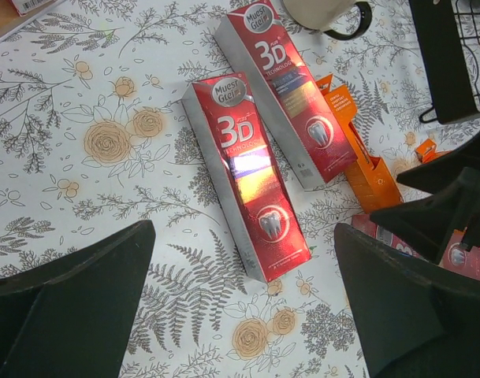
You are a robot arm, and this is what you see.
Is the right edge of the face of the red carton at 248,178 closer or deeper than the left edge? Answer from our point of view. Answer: Deeper.
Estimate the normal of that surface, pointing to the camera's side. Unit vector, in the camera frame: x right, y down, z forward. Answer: [0.37, -0.10, -0.92]
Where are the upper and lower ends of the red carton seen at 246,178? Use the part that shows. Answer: 212,76 and 279,277
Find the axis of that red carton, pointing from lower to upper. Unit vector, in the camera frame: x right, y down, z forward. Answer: [-0.32, -0.95, -0.02]
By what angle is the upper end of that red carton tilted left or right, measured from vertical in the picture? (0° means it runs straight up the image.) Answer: 19 degrees left.
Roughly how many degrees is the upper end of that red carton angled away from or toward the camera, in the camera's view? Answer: 0 degrees.
